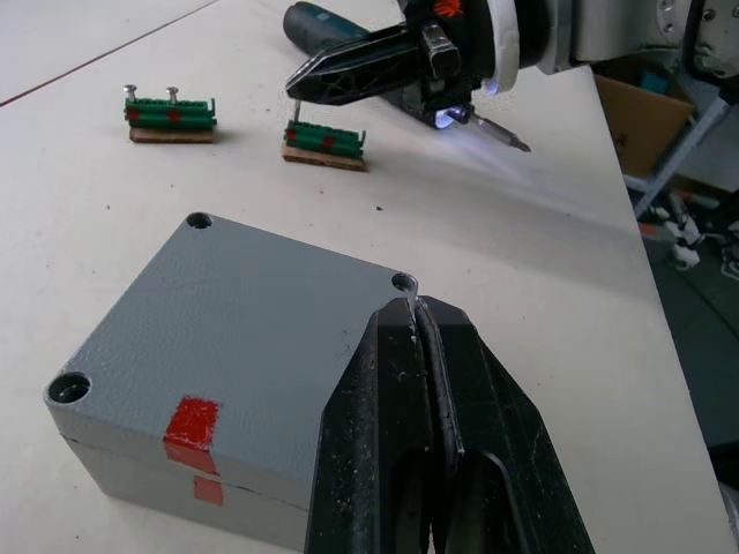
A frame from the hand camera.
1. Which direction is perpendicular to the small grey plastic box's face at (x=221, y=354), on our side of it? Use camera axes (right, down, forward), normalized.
[0.20, -0.69, -0.70]
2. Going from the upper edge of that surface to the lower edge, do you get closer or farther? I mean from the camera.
closer
